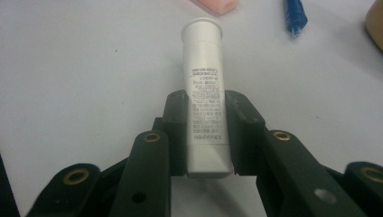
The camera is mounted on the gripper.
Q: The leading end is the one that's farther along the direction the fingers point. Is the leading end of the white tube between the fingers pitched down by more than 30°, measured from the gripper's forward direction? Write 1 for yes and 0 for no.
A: 0
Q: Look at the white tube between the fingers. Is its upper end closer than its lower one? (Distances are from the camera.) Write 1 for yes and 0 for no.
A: 0
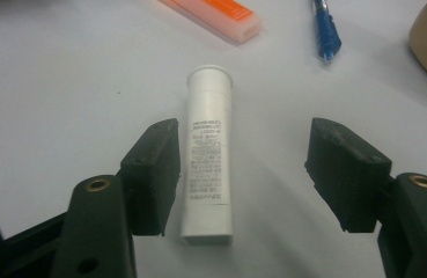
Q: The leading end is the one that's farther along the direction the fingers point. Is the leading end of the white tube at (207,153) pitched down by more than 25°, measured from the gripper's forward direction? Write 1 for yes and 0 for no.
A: 0
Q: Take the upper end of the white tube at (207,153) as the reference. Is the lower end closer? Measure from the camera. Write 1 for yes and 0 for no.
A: 1
